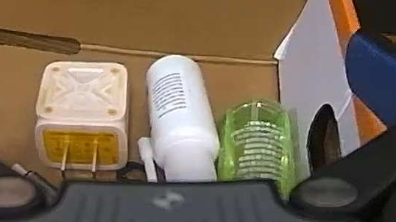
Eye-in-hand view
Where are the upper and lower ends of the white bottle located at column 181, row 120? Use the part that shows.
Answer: column 172, row 54 and column 190, row 184
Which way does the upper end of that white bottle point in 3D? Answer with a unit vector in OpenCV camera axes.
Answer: (-0.12, -0.70, 0.70)
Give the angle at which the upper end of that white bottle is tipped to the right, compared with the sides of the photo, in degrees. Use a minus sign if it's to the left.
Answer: -8
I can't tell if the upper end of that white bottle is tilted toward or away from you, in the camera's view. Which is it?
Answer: away
